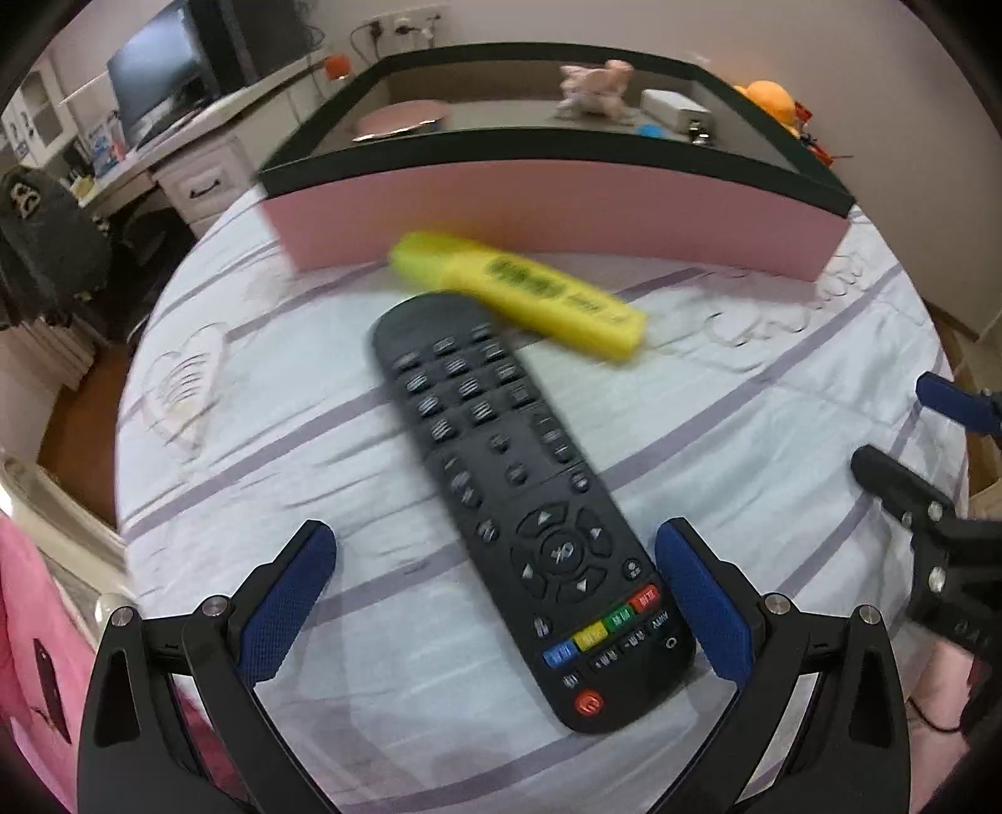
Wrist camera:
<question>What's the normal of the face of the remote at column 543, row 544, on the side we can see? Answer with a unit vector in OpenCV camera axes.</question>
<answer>(-0.01, -0.42, -0.91)</answer>
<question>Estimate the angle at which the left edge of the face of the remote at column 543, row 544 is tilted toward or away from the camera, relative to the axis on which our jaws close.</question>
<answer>Away by 3°.</answer>
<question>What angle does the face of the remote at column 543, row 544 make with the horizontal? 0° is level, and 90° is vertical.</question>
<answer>2°.</answer>
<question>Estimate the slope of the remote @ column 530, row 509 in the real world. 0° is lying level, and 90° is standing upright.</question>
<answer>3°.</answer>
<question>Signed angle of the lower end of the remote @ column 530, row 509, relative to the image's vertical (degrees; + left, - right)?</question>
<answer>-28</answer>
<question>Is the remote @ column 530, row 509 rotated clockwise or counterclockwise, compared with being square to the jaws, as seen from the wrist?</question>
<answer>Counterclockwise.</answer>
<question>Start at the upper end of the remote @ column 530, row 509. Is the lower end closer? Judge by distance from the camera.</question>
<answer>Yes.</answer>
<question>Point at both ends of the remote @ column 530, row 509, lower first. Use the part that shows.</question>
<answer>column 643, row 717 and column 417, row 294</answer>
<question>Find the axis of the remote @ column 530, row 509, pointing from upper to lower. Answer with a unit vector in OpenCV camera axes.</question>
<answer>(0.45, 0.81, -0.38)</answer>
